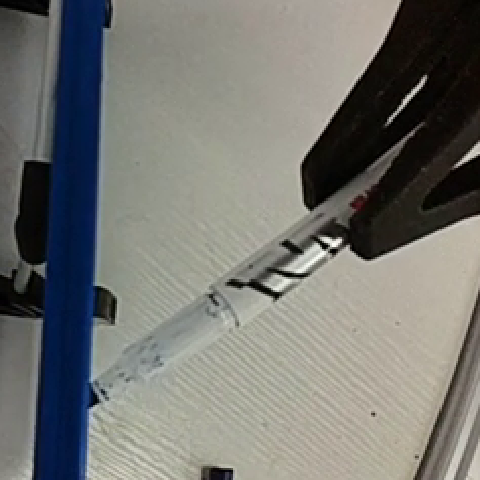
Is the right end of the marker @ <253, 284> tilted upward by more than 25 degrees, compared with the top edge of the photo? Yep.
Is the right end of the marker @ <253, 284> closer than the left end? Nope.
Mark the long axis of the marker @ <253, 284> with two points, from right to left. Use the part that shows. <409, 157> and <89, 402>
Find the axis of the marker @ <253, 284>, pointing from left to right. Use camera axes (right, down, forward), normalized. (0.78, -0.58, 0.23)
